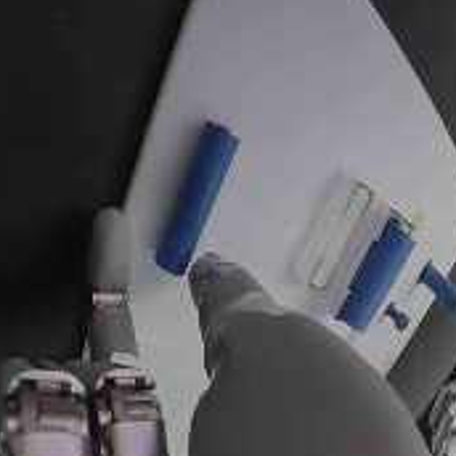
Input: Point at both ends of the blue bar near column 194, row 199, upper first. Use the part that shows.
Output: column 224, row 126 and column 165, row 272
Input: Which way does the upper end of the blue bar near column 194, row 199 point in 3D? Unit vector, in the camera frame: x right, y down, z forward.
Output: x=0.47, y=-0.86, z=-0.21
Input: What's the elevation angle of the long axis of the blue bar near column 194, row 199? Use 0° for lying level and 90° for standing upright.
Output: 1 degree
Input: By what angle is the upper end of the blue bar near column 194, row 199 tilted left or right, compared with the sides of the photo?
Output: 22 degrees right
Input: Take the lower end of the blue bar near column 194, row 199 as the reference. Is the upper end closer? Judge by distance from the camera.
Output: Yes
